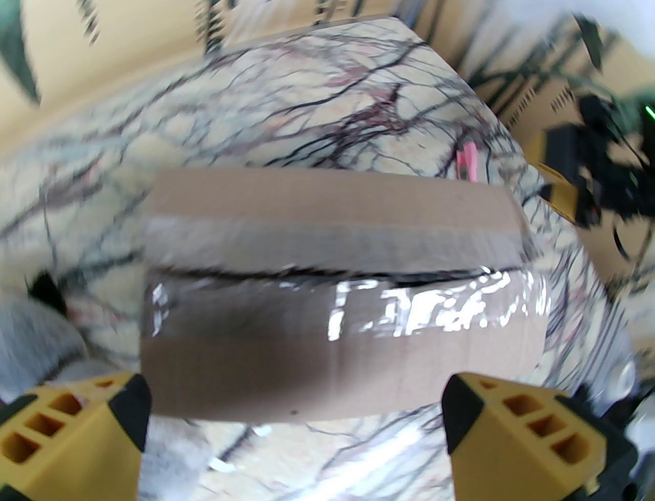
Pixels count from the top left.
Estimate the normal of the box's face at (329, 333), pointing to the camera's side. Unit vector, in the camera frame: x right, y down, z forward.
(0.24, -0.09, -0.97)
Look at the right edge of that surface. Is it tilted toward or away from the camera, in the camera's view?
Away from the camera.
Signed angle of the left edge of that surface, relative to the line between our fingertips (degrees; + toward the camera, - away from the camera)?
6
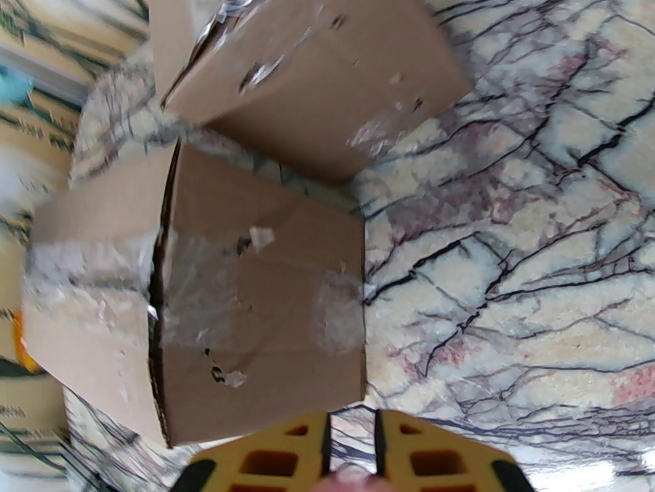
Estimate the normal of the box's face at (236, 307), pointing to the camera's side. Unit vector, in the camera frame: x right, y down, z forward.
(0.83, -0.06, -0.56)
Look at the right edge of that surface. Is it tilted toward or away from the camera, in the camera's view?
Away from the camera.
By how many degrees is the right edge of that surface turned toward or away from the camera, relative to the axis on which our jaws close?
60 degrees away from the camera.
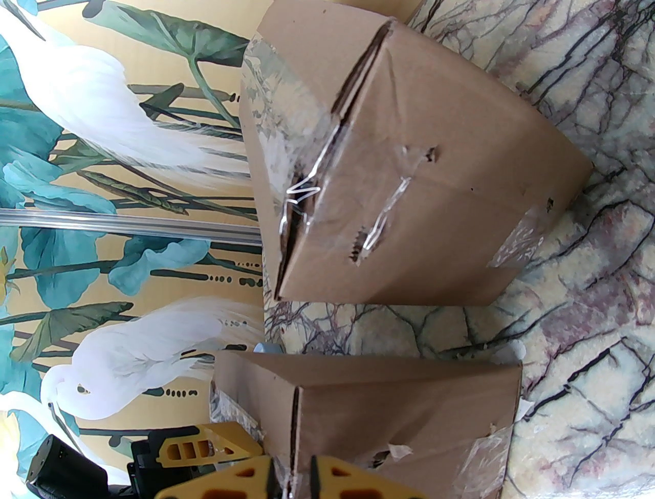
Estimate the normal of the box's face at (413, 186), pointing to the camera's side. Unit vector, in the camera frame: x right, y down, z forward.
(0.25, 0.68, -0.69)
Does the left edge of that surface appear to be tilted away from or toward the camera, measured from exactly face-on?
Toward the camera.
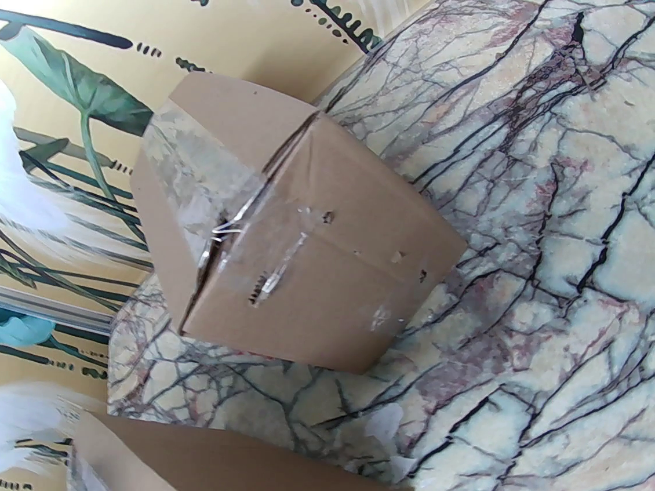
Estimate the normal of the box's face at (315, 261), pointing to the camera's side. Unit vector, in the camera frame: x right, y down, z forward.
(0.49, 0.49, -0.72)
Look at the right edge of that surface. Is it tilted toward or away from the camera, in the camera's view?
Away from the camera.
